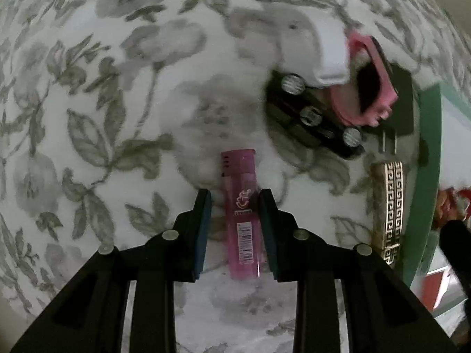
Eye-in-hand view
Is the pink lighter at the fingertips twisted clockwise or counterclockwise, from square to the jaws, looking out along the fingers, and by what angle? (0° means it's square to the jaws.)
4 degrees counterclockwise

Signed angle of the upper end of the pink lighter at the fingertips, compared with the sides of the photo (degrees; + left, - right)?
3

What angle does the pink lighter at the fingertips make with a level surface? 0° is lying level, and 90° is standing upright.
1 degree

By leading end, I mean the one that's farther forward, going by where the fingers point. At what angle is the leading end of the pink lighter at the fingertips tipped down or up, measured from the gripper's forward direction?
66 degrees up

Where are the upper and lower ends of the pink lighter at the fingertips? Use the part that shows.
(238, 149) and (246, 279)

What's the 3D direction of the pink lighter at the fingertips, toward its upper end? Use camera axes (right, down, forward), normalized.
x=-0.06, y=-1.00, z=-0.02

